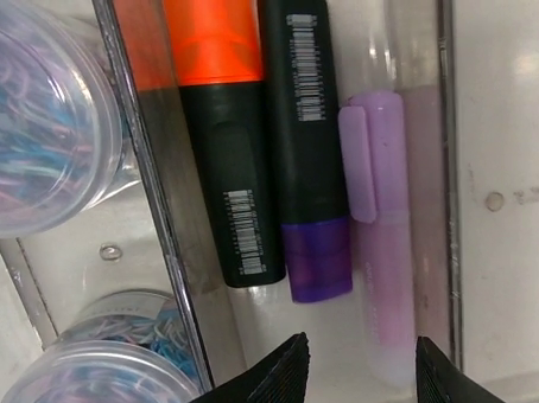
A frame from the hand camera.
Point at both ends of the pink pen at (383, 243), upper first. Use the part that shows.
(372, 91) and (394, 388)

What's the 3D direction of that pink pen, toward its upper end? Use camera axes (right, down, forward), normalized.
(-0.15, -0.96, -0.24)

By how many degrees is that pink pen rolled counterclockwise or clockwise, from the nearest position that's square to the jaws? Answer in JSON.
{"direction": "CCW", "degrees": 5}

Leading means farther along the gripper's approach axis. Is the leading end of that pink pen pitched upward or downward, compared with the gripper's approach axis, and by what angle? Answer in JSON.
{"direction": "up", "degrees": 66}

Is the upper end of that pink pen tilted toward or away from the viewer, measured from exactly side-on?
Toward

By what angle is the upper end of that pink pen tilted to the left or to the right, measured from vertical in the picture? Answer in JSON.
{"direction": "left", "degrees": 4}

